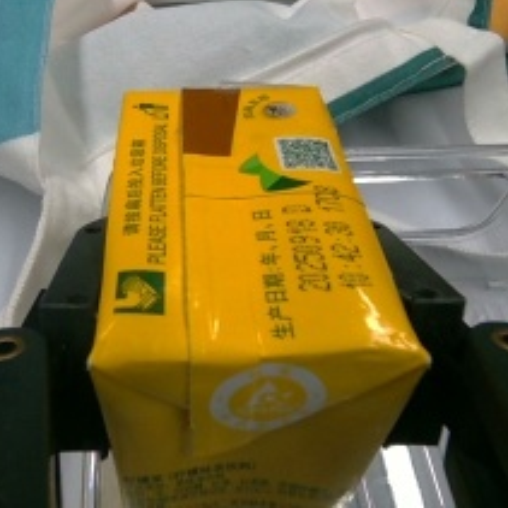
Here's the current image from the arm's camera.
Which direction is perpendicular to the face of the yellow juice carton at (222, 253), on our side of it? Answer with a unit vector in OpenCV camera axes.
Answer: [0.10, -0.71, -0.70]
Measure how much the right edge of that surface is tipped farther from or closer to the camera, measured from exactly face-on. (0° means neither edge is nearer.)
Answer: farther from the camera by 5 degrees
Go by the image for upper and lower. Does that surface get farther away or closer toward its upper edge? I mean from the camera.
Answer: farther away
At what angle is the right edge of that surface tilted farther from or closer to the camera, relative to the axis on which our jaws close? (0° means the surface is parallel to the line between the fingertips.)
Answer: 0 degrees
